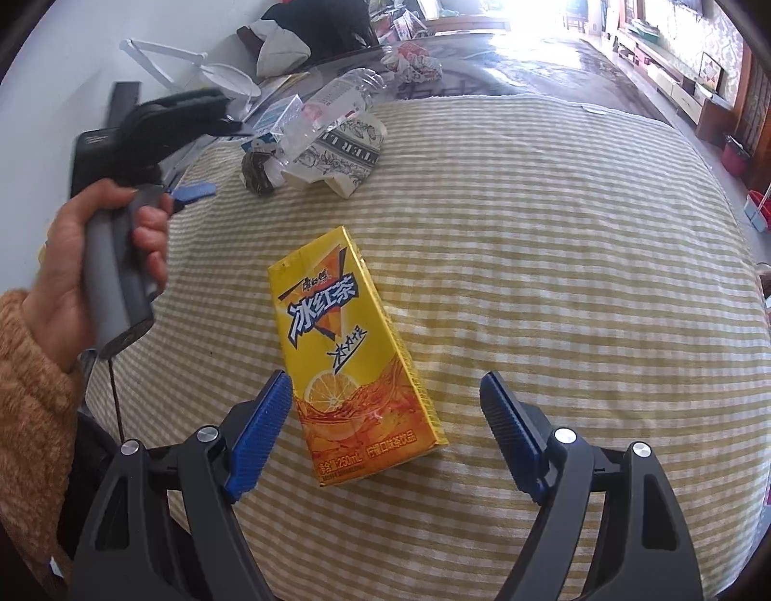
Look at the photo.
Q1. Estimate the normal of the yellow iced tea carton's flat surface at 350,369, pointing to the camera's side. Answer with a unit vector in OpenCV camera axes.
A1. [-0.29, -0.45, -0.85]

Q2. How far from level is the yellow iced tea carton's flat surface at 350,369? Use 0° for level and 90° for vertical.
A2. 1 degree

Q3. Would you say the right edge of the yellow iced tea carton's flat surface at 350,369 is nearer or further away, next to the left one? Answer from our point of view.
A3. nearer

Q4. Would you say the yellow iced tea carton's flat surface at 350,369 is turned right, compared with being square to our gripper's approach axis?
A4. no

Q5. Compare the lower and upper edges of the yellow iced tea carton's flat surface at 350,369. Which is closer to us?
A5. the lower edge

